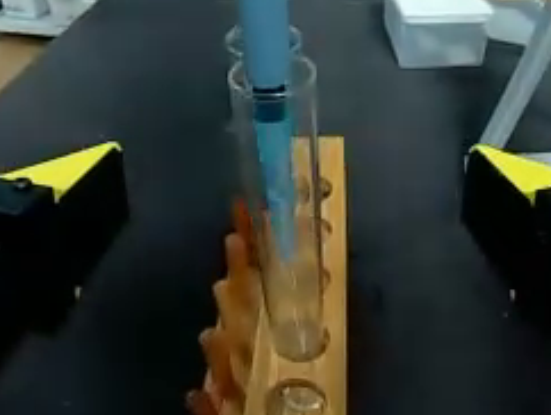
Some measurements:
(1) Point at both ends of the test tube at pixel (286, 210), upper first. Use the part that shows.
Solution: (274, 57) and (299, 361)
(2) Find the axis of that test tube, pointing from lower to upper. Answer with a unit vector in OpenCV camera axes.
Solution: [-0.06, -0.71, -0.70]
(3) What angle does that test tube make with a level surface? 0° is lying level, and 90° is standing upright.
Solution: 88 deg
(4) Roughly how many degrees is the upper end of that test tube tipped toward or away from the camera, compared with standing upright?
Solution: 2 deg away
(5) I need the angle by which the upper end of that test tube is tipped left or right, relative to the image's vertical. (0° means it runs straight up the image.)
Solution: 5 deg left
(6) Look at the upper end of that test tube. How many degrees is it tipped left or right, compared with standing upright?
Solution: 2 deg left
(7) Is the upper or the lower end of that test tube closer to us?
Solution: upper
